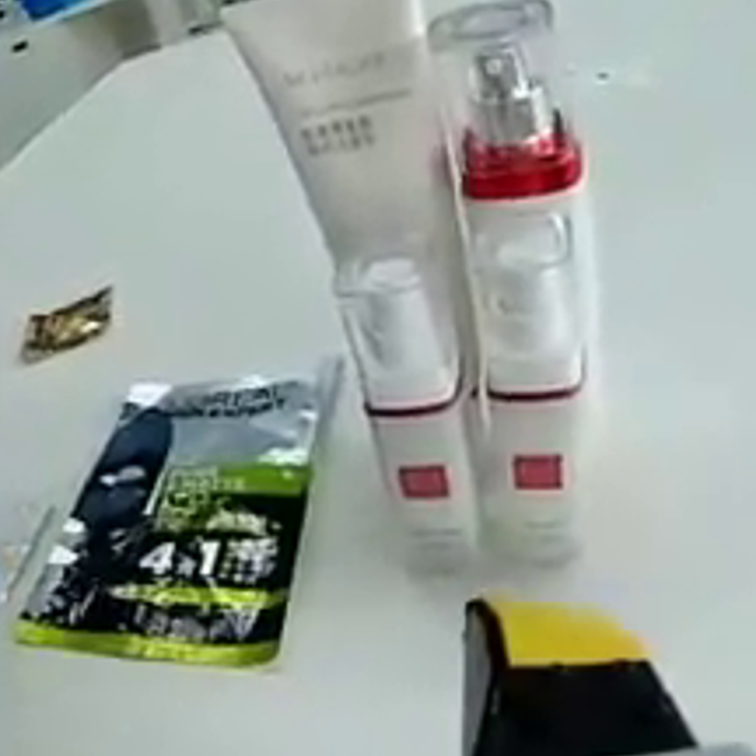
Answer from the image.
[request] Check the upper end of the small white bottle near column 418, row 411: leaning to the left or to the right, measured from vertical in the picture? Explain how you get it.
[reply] Ends: upper column 382, row 252; lower column 445, row 570
Result: left
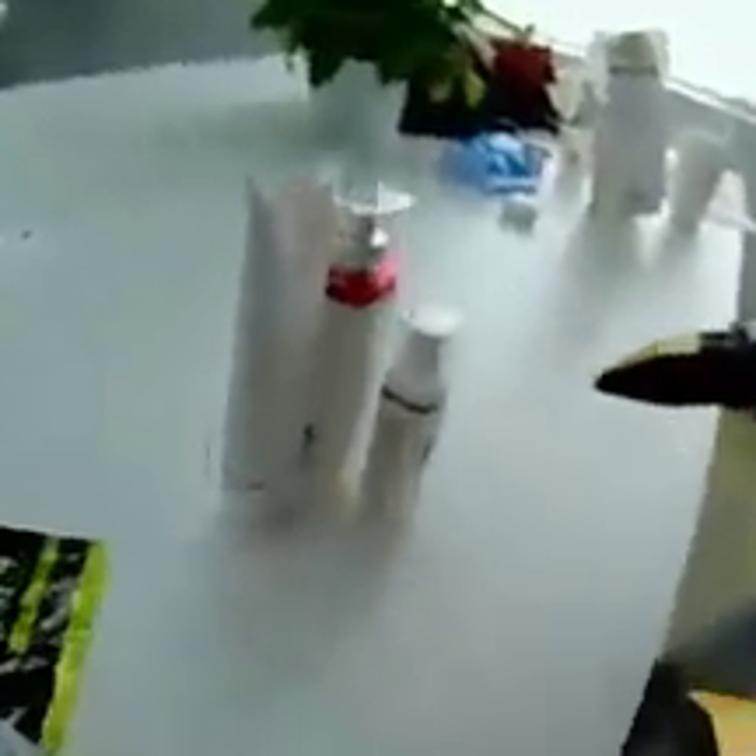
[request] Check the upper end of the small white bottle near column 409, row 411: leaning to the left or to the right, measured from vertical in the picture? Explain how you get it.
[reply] Ends: upper column 436, row 306; lower column 381, row 516
Result: right
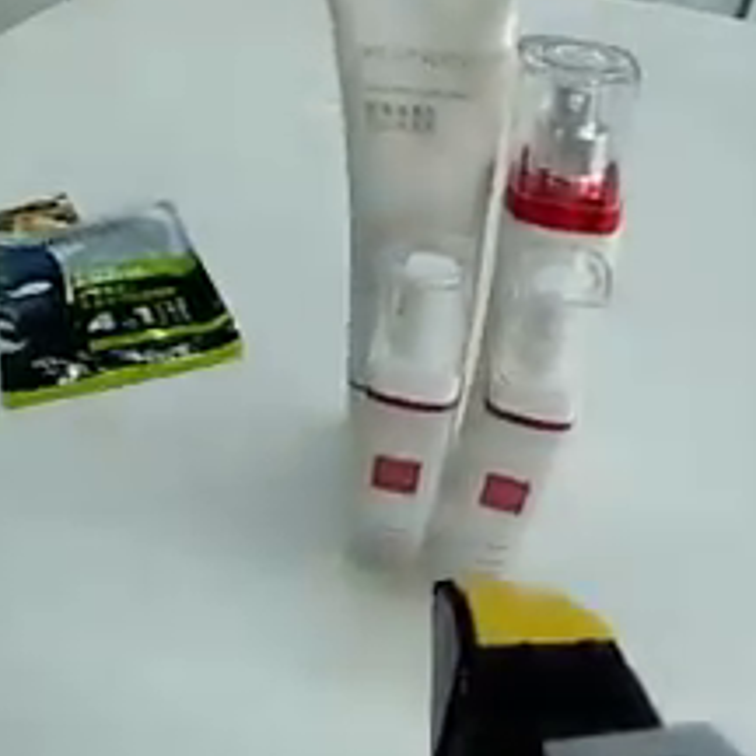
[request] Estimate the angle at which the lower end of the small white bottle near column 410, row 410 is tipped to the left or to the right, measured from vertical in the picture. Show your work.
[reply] Ends: lower column 380, row 566; upper column 429, row 252
Result: left by 9 deg
